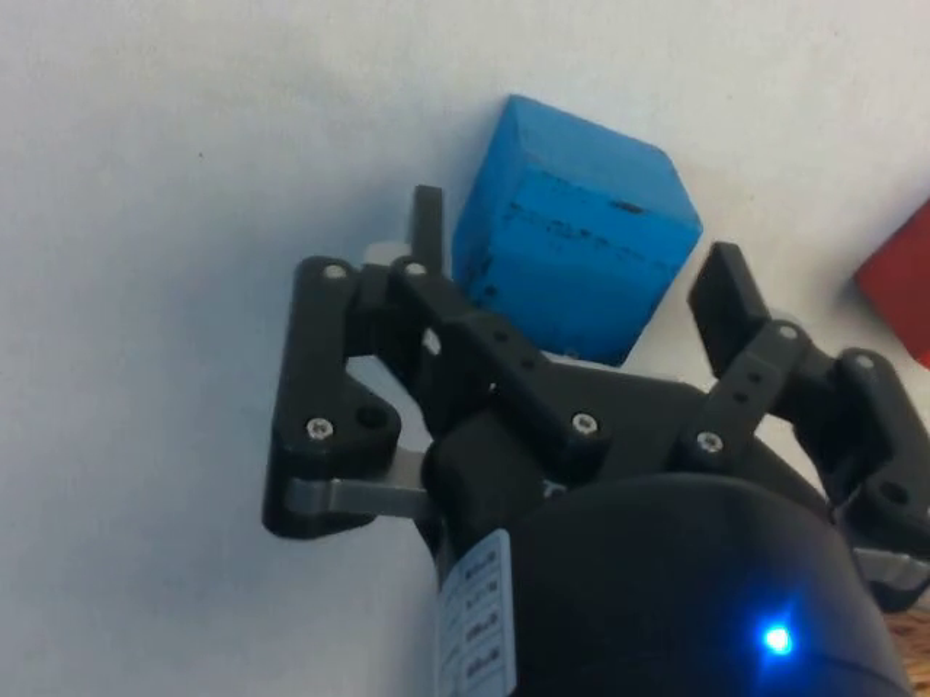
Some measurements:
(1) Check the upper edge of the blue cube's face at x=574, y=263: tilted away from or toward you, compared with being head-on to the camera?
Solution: Toward
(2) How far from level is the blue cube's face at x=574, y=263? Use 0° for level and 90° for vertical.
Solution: 2°
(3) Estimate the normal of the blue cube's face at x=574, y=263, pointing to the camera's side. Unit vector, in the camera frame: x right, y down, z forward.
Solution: [0.02, 0.55, -0.84]
